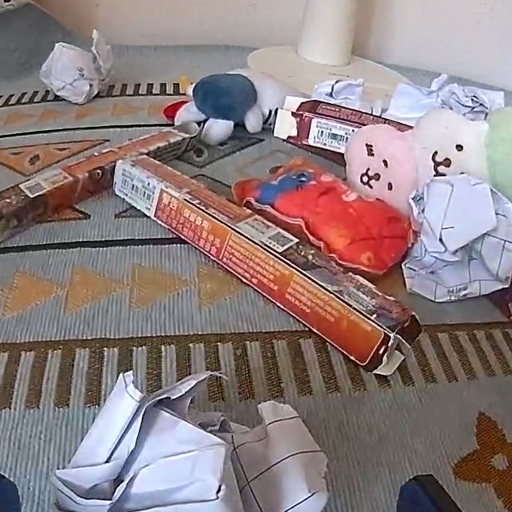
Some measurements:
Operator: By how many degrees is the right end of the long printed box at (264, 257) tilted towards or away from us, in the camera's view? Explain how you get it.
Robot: Ends: right (406, 354); left (116, 168)
Axis, left to right (right, down, forward): [0.76, 0.49, -0.43]
Result: Towards us by 28°
